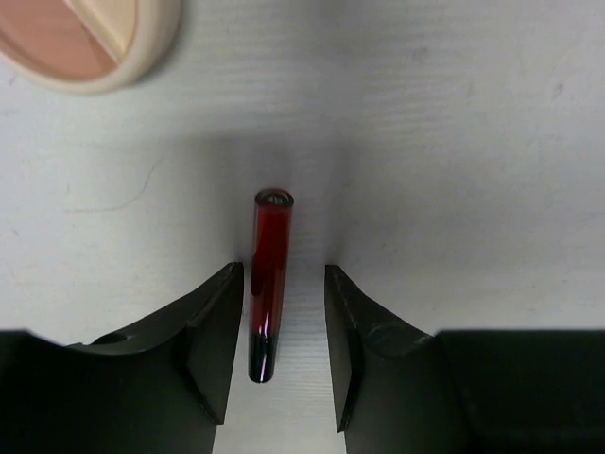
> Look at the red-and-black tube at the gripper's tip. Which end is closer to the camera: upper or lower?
upper
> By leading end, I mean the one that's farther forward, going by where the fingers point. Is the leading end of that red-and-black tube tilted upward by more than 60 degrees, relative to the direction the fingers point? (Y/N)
Y
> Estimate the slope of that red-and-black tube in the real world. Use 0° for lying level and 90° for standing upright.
3 degrees
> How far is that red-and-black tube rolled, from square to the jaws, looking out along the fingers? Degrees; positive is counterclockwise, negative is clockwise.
-6
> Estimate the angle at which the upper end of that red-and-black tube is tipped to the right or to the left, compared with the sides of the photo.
right by 4 degrees
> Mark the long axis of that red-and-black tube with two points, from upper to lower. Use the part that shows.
column 274, row 188 and column 260, row 383
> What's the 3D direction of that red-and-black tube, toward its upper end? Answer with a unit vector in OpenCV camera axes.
[0.11, -0.82, -0.57]
